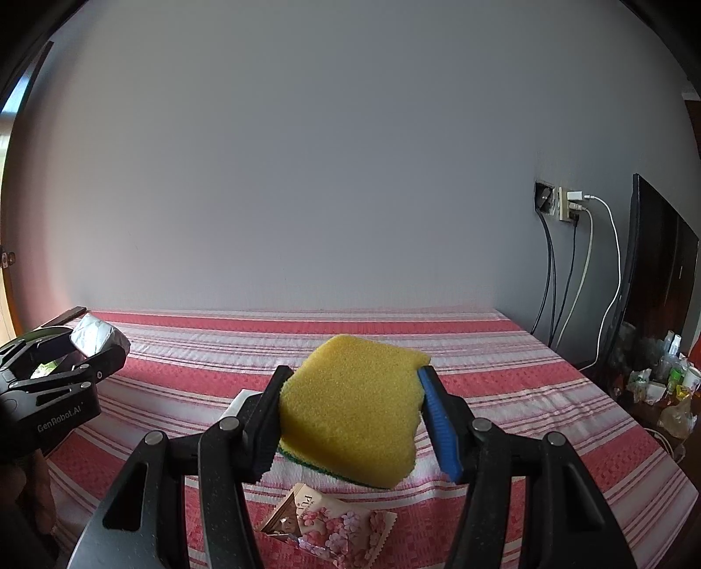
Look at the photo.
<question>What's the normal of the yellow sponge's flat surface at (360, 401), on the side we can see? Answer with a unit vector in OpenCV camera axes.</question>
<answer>x=0.13, y=-0.87, z=-0.47</answer>
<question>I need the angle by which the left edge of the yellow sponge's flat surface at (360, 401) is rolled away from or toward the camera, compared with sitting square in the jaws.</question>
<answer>toward the camera by 8°</answer>
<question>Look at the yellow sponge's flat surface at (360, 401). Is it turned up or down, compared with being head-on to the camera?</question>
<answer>up</answer>
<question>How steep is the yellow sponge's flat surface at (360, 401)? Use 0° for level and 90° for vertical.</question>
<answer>15°</answer>
